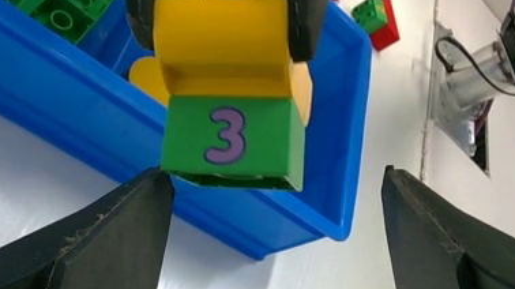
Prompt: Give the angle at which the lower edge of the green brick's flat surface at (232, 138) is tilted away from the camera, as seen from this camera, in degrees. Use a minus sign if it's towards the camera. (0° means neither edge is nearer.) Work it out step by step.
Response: Normal (right, down, forward): x=-0.18, y=-0.18, z=-0.97
Result: -12

